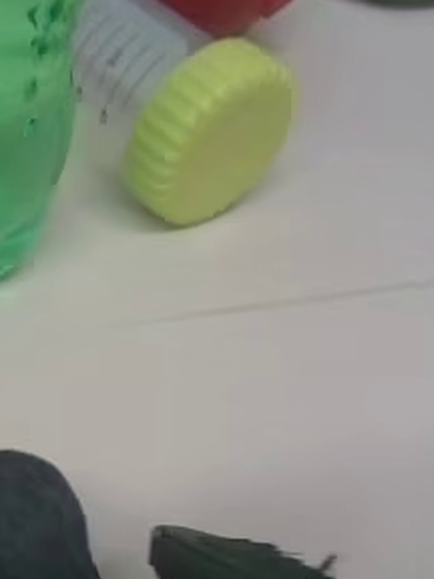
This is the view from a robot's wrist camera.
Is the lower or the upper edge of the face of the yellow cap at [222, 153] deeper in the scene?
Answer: lower
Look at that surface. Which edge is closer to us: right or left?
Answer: left
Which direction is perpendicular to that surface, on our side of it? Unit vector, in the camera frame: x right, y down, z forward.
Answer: x=0.64, y=0.56, z=-0.52
